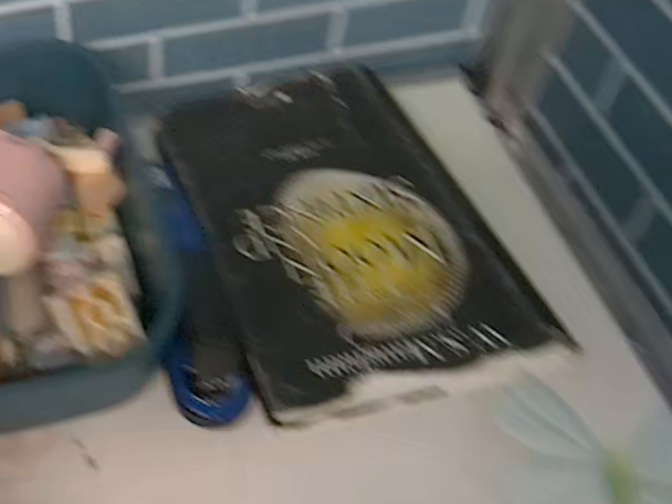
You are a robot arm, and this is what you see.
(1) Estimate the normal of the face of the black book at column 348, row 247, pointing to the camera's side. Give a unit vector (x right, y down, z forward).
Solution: x=0.19, y=-0.60, z=-0.78
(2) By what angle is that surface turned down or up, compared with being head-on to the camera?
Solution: 38 degrees up
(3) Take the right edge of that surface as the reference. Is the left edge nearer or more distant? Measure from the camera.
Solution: nearer
